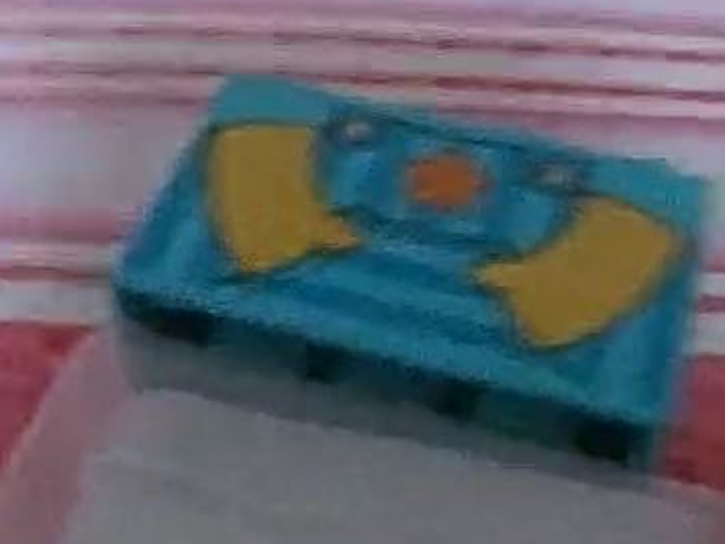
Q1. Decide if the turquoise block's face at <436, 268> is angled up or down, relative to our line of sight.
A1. Up.

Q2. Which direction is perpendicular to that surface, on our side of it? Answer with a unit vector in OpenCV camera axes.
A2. [0.02, -0.65, -0.76]

